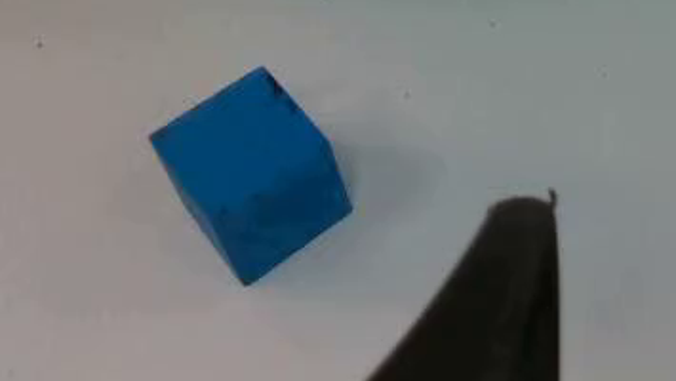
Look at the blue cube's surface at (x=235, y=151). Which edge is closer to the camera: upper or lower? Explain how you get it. Normal (right, down, forward): x=-0.20, y=-0.52, z=-0.83
Result: The lower edge.
